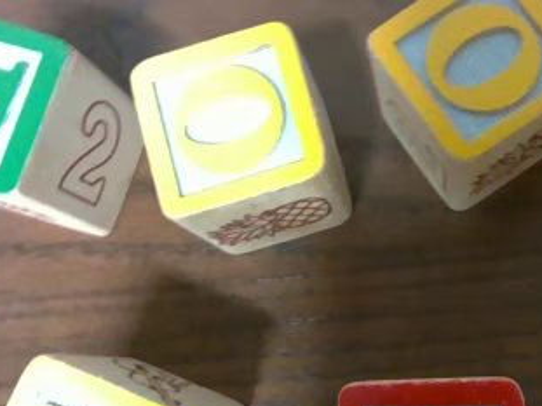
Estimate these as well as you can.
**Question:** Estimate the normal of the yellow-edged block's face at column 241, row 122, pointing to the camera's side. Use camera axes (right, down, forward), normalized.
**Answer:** x=-0.27, y=-0.29, z=-0.92

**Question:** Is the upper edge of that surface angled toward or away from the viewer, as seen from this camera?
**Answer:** away

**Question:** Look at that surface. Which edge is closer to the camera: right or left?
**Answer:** right

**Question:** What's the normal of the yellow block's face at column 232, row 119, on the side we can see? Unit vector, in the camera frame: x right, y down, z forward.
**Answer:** x=-0.27, y=-0.29, z=-0.92

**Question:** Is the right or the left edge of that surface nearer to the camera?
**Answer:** right

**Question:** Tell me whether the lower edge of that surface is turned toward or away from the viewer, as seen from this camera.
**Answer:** toward

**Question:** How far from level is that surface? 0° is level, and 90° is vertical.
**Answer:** 1°

